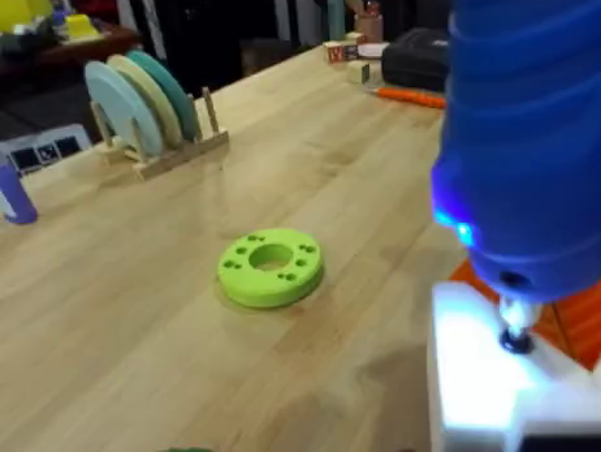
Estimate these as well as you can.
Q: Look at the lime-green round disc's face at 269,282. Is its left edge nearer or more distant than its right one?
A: More distant
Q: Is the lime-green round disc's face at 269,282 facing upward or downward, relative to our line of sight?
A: Upward
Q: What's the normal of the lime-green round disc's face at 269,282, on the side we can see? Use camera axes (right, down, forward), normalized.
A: (-0.10, -0.81, -0.58)
